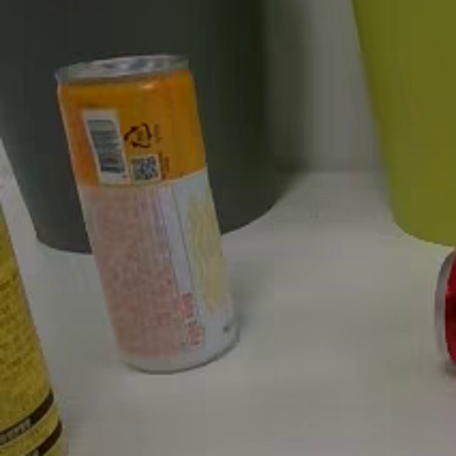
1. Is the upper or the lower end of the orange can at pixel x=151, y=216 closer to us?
The upper end
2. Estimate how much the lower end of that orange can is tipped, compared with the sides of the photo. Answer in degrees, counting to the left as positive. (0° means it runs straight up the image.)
-11
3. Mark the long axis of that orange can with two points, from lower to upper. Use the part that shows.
x=182, y=369 and x=120, y=57
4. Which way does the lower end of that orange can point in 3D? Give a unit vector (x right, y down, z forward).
[0.14, 0.93, 0.33]
